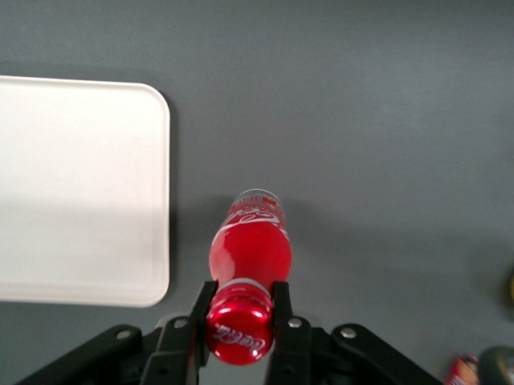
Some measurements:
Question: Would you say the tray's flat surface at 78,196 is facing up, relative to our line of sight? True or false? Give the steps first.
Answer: Normal (right, down, forward): [0.01, 0.14, -0.99]
Result: False

